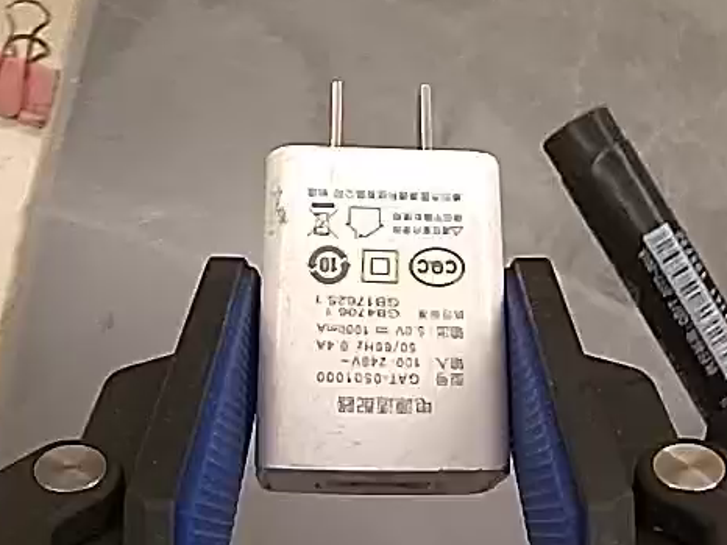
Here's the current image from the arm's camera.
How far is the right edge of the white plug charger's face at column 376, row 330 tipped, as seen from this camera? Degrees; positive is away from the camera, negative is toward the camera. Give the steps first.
Normal (right, down, forward): x=0.10, y=-0.27, z=-0.96
Result: 7

